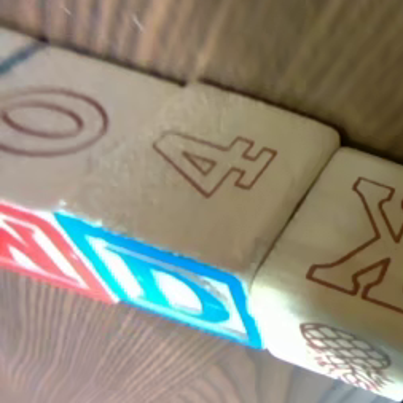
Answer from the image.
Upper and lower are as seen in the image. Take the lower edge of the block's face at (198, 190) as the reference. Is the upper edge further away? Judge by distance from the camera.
yes
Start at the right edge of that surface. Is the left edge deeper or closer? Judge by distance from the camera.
deeper
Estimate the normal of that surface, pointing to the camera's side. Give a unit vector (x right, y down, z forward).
[-0.33, -0.44, -0.83]
